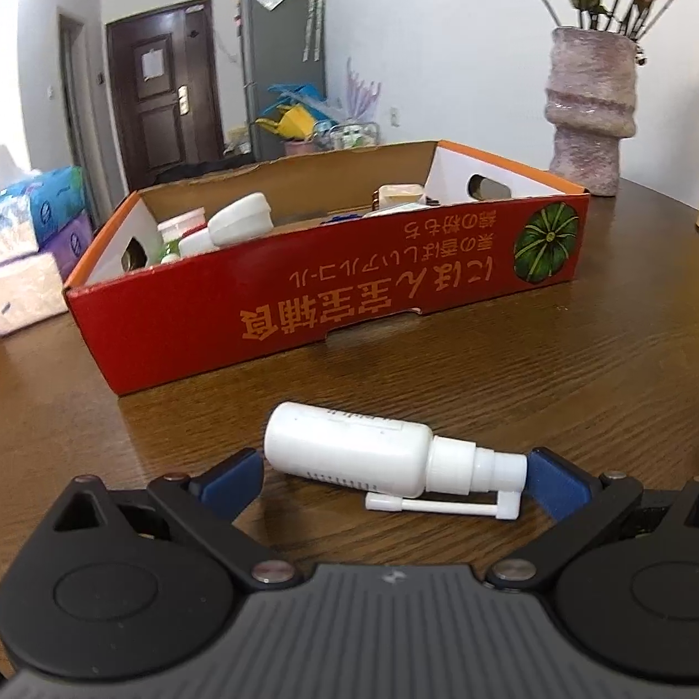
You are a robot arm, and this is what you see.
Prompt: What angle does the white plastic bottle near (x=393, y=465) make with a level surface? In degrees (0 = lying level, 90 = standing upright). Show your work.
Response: Ends: left (x=265, y=430); right (x=522, y=493)
Axis, right to left (right, down, forward): x=-0.96, y=-0.23, z=0.18
Up: x=-0.08, y=-0.79, z=-0.61
Result: 9 degrees.

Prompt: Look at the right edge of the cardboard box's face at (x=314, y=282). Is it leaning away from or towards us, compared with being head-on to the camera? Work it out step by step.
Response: Normal (right, down, forward): x=0.31, y=0.60, z=-0.74
Result: Away.

